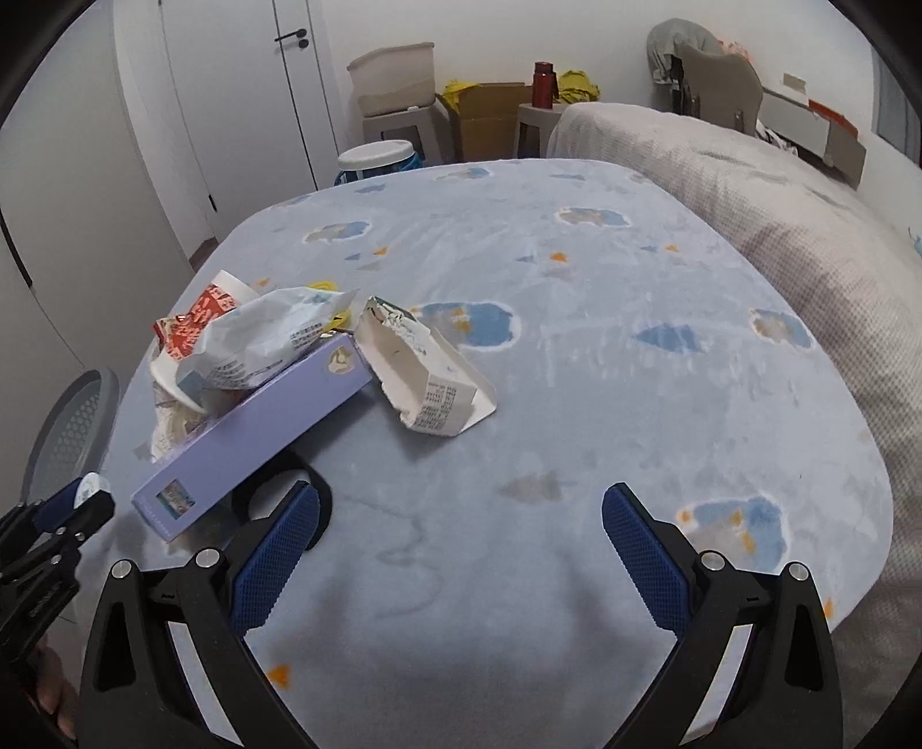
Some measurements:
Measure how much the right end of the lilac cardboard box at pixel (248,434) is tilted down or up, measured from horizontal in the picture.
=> up by 38 deg
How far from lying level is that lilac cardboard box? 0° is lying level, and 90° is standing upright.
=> 7 deg
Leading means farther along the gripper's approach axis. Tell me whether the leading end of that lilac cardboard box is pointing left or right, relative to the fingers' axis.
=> right
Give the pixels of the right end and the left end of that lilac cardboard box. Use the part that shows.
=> (361,354) and (145,520)
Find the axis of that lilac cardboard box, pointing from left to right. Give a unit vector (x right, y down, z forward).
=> [0.65, -0.53, 0.55]
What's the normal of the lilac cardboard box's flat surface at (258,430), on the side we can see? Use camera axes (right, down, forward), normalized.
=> [0.65, 0.01, -0.76]
